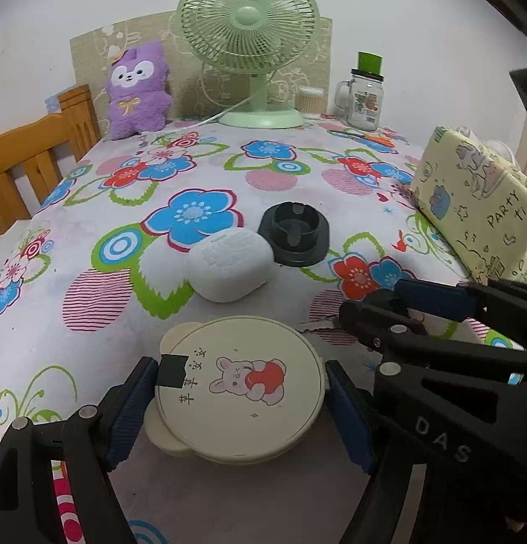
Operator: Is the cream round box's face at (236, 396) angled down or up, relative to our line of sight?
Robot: Up.
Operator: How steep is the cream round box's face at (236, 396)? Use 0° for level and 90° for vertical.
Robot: 8°.
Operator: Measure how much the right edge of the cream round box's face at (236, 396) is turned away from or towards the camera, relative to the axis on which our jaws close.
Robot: 4° towards.
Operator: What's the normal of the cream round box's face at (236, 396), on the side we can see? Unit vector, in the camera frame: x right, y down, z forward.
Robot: (0.00, -0.78, -0.63)
